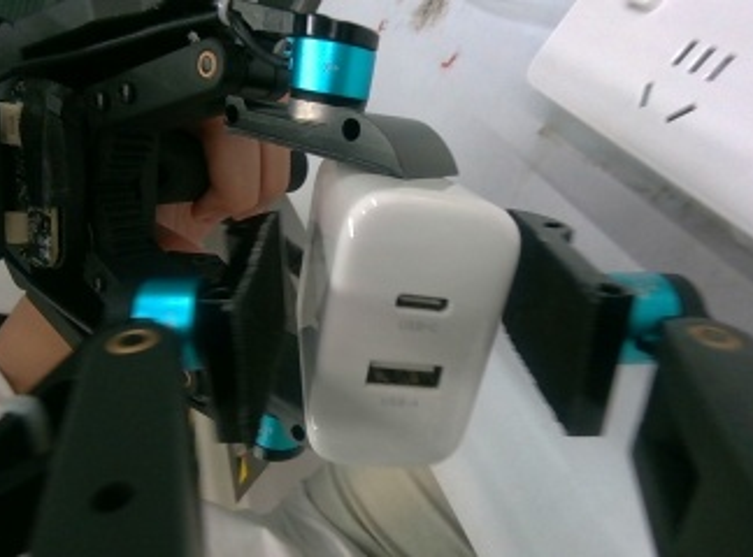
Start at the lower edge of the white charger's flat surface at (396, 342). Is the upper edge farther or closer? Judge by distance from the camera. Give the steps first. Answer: Normal (right, down, forward): x=0.07, y=0.32, z=-0.94
Result: closer
